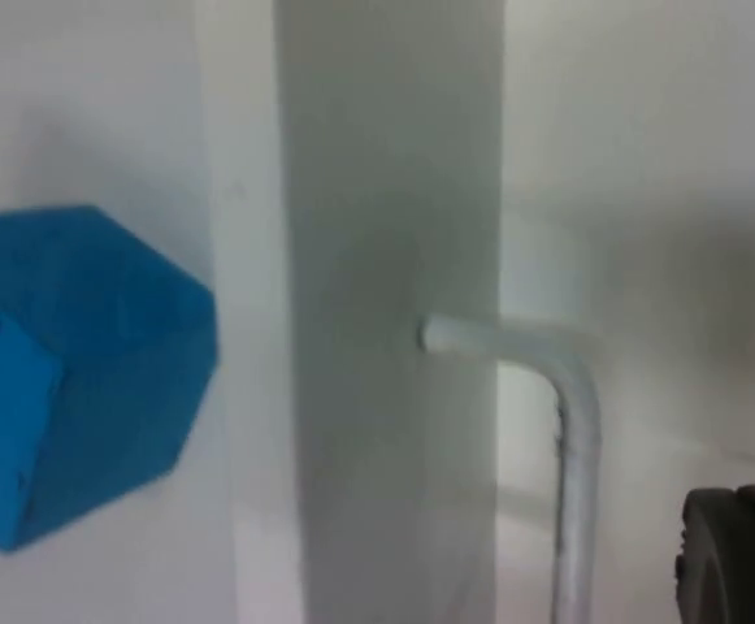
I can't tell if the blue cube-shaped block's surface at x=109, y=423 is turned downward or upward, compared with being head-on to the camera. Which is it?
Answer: downward
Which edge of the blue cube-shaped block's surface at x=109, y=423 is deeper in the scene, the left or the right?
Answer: the right edge
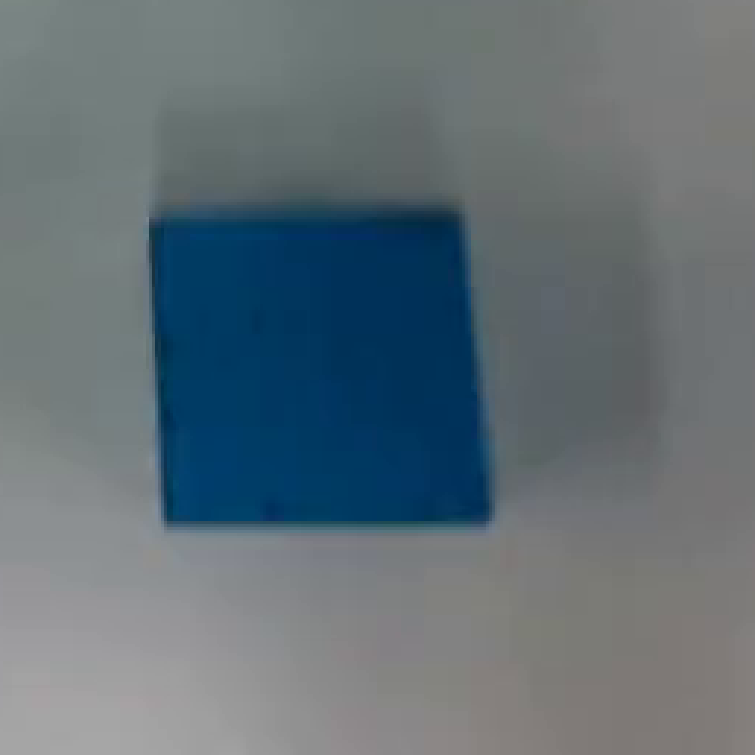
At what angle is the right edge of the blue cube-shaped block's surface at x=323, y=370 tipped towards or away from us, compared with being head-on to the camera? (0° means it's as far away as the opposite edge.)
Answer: away from us by 4°
